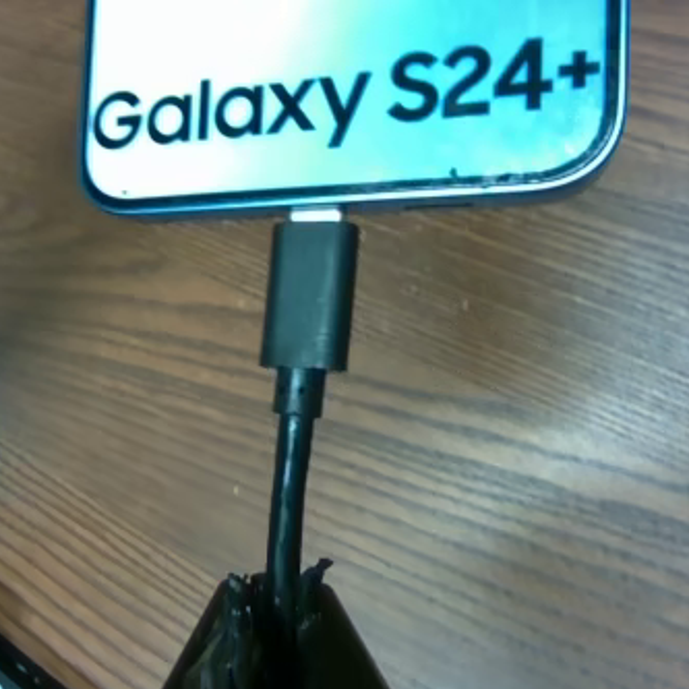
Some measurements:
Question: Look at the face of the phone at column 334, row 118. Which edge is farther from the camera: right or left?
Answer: the left edge

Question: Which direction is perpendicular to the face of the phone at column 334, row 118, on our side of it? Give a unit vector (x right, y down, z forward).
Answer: x=-0.23, y=-0.02, z=-0.97

